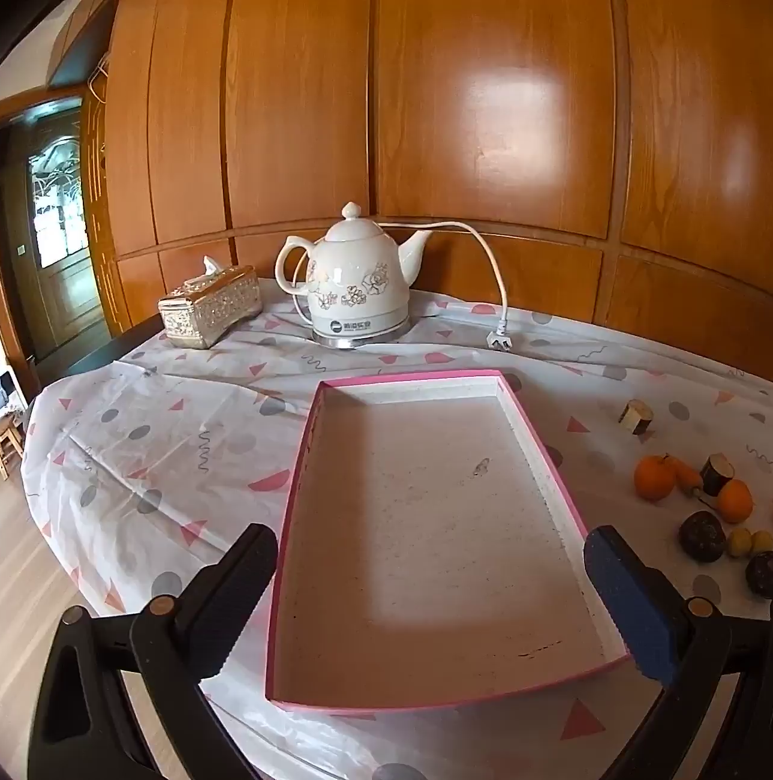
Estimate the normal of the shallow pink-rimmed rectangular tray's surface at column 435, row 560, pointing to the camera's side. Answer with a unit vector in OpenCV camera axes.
x=-0.07, y=-0.85, z=-0.52

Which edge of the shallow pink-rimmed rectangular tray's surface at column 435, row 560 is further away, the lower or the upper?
The upper edge.

